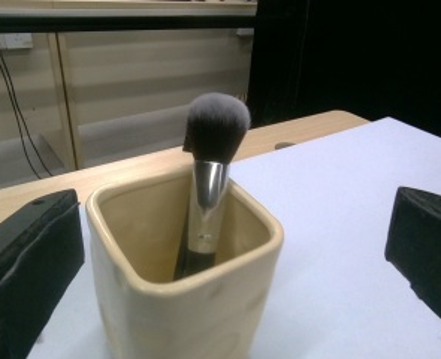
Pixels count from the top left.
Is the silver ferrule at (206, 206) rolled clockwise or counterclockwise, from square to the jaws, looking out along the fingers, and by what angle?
5° CW
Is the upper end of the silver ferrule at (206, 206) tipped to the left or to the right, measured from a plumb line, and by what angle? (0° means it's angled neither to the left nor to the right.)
2° left
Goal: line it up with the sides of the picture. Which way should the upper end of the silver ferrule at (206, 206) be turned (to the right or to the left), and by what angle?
turn it 4° left
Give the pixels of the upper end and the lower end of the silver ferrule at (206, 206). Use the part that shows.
(210, 162) and (203, 252)
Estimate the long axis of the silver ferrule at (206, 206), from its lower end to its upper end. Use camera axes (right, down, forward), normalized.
(0.08, -1.00, -0.05)
